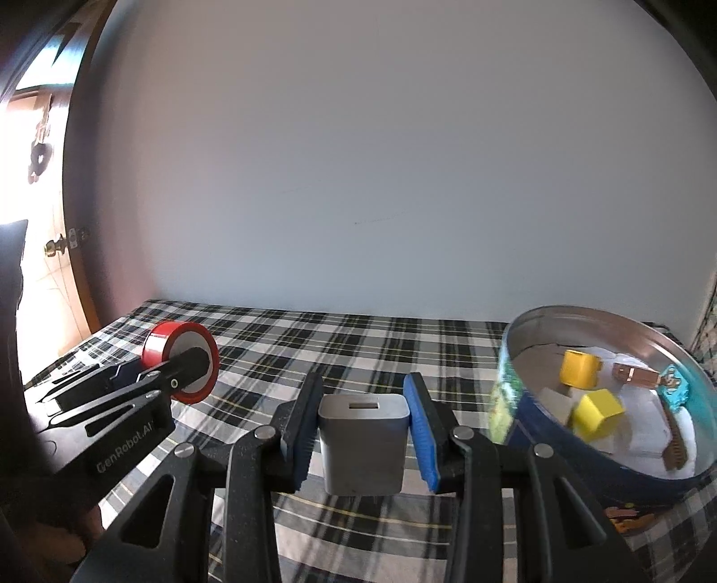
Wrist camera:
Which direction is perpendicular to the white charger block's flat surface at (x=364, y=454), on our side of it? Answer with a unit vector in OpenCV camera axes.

(0.02, 0.07, -1.00)

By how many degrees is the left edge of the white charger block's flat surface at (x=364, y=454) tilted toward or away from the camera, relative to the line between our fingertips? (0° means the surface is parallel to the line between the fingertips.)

2 deg toward the camera

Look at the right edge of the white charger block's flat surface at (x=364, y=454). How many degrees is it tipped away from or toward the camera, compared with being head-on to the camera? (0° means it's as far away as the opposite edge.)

3 deg away from the camera

